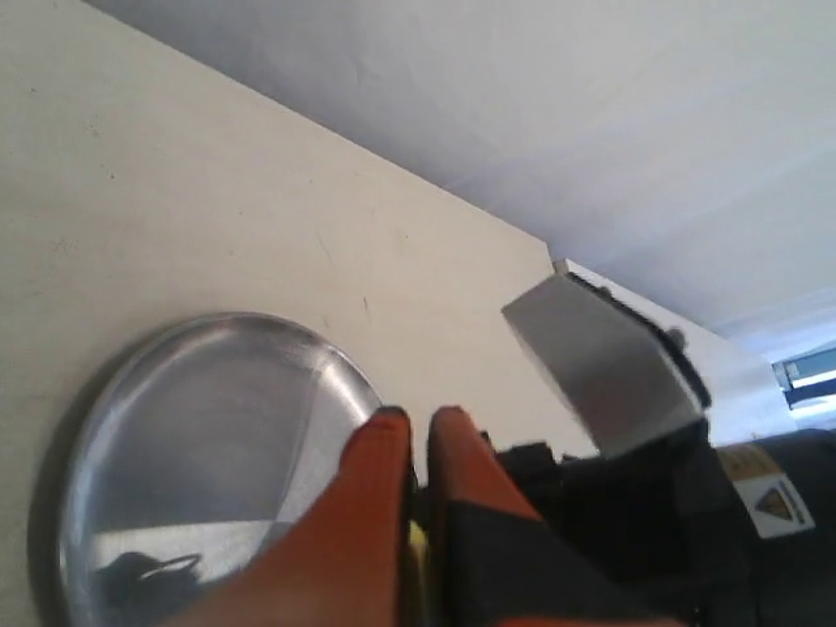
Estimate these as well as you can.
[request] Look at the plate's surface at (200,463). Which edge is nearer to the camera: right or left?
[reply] left
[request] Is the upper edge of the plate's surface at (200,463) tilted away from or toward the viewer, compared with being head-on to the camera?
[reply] away
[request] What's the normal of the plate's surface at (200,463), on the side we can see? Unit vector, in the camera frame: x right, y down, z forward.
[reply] x=0.77, y=-0.33, z=-0.55
